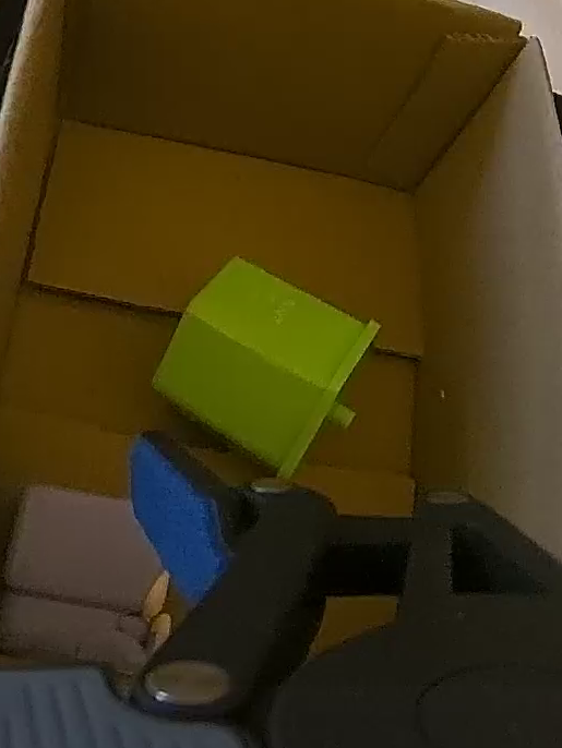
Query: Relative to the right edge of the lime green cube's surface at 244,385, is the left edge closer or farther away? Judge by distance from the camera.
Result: Farther away
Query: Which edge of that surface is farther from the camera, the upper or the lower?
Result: Lower
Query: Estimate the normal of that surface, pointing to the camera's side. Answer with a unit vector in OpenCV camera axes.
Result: x=-0.17, y=0.32, z=-0.93
